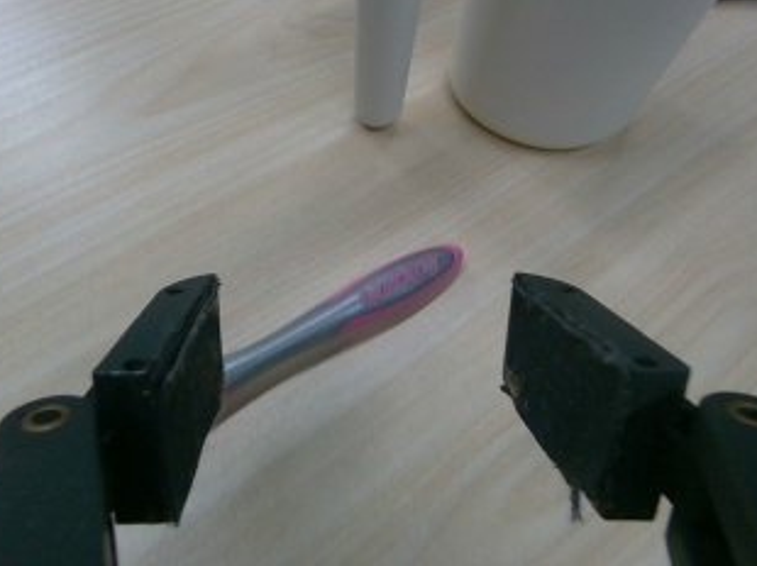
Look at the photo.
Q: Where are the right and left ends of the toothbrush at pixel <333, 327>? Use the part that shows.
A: <464, 253> and <201, 402>
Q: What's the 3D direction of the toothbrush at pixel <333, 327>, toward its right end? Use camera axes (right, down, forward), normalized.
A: x=0.82, y=-0.46, z=0.35
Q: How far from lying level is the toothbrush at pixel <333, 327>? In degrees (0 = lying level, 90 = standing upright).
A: 1 deg.
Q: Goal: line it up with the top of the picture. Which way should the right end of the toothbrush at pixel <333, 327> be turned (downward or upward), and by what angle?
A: Turn it down by 30 deg.
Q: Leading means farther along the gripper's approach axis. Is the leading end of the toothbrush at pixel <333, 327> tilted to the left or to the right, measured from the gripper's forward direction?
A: Right.
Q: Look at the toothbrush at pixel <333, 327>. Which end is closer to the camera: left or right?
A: Left.
